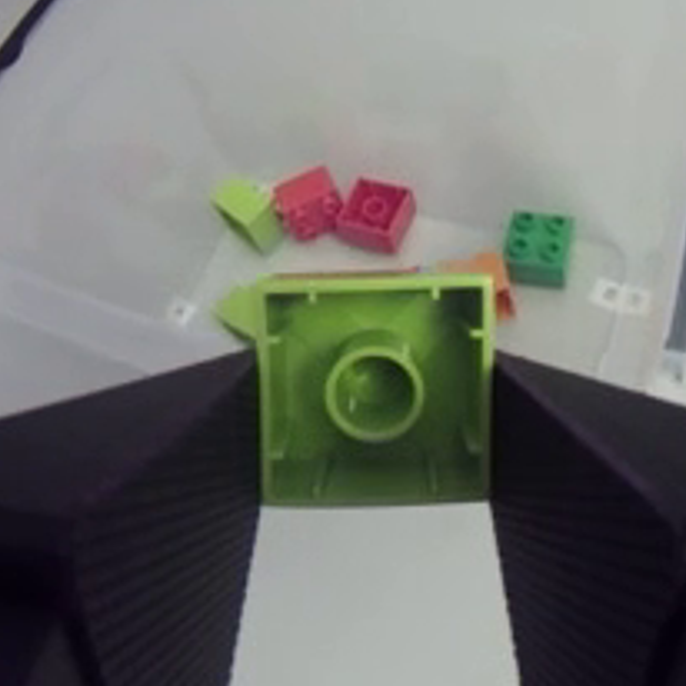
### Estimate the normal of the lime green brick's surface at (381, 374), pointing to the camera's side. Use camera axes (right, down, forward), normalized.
x=-0.04, y=0.09, z=-1.00

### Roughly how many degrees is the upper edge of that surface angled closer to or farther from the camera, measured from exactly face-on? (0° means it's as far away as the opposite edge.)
8 degrees closer

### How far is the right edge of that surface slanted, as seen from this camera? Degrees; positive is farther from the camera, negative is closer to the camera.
0

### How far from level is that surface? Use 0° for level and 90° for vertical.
31 degrees

